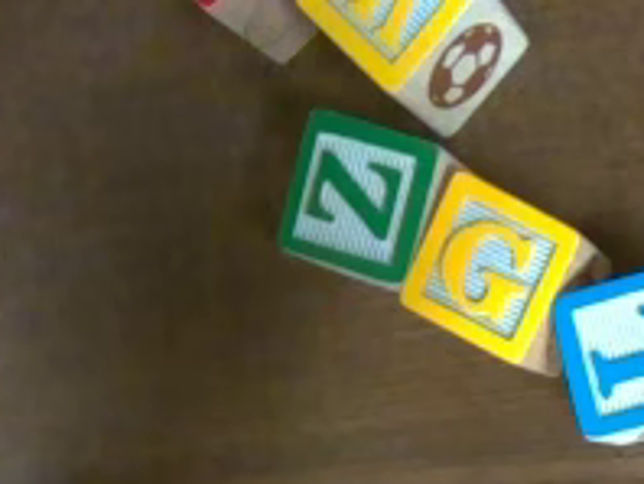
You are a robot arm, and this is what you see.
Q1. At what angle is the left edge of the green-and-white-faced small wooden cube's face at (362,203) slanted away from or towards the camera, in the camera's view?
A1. Away by 27°.

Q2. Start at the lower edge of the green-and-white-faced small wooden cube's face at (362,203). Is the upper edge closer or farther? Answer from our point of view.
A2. Farther.

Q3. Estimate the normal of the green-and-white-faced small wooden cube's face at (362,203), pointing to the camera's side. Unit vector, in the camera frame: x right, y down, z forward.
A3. (-0.47, -0.18, -0.86)

